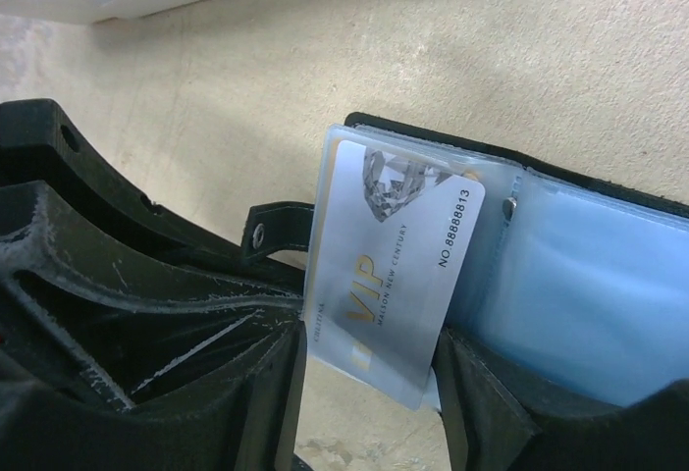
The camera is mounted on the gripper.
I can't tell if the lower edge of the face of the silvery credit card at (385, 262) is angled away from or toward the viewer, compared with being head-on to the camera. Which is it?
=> away
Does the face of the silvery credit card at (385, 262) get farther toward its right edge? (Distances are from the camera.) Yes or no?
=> no
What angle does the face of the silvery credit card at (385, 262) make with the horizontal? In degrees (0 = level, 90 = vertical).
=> 0°
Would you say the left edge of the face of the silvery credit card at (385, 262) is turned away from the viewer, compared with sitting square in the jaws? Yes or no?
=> yes
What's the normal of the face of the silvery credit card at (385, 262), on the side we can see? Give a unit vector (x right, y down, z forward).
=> (-0.59, 0.18, -0.79)
